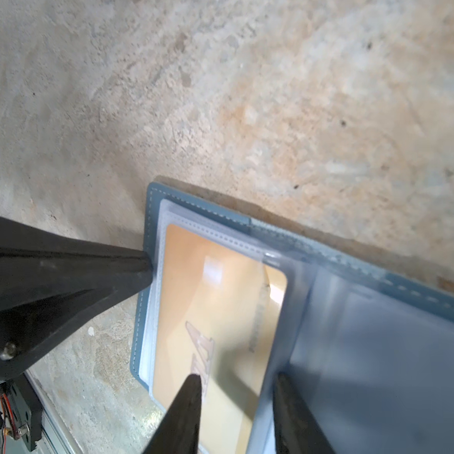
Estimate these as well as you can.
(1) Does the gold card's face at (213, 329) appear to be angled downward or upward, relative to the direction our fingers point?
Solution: upward
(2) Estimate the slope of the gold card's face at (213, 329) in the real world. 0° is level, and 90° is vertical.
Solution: 4°
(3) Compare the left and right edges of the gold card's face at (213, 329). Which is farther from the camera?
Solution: the left edge
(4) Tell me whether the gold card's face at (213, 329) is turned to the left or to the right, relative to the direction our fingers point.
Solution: to the left
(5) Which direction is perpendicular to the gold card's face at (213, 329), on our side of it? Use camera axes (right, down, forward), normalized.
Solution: (-0.61, 0.06, -0.79)
